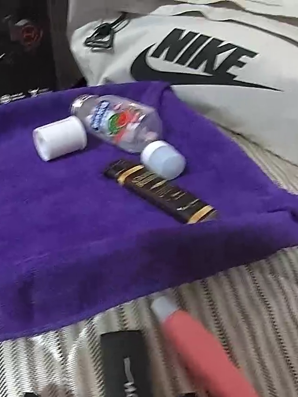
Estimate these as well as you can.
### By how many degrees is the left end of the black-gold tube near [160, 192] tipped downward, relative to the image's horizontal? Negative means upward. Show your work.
Ends: left [107, 164]; right [211, 224]
Result: -30

